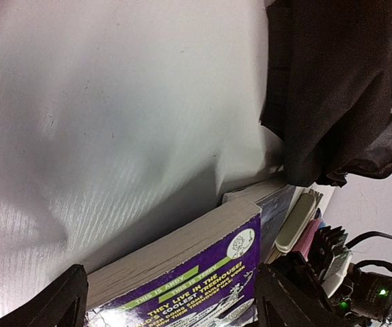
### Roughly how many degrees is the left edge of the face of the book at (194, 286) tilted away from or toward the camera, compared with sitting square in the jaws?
Toward by 28 deg

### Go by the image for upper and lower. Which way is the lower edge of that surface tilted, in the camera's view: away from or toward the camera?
Away

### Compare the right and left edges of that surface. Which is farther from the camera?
Right

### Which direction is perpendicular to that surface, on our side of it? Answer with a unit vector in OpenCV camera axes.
x=0.54, y=0.31, z=-0.78

